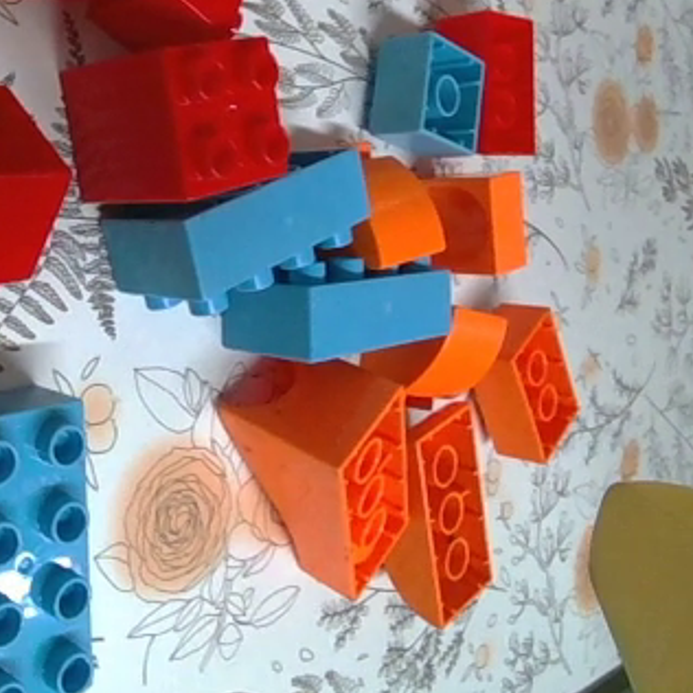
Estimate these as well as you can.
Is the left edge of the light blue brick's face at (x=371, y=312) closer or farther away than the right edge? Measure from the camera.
closer
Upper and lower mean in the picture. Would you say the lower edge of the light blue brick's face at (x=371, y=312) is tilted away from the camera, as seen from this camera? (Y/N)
Y
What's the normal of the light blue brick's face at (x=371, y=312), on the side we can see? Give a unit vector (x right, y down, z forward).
x=0.78, y=0.13, z=-0.61
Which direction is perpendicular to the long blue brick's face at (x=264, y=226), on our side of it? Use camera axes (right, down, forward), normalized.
x=0.79, y=0.11, z=-0.61
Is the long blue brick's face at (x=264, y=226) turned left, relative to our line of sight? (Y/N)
N
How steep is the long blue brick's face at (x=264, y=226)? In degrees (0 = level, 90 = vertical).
0 degrees
